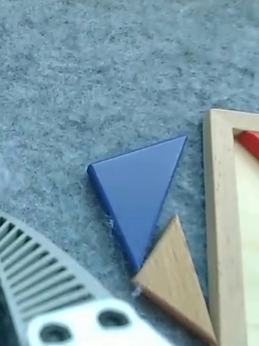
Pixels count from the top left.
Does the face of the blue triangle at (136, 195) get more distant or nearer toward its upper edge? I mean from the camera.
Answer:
More distant.
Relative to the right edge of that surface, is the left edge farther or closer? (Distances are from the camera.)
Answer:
Closer.
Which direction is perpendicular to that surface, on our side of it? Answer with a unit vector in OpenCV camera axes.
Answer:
x=0.30, y=-0.34, z=-0.89
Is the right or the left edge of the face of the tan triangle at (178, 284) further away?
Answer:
Right.
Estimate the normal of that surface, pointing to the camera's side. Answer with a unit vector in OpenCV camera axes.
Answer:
x=0.25, y=-0.36, z=-0.90
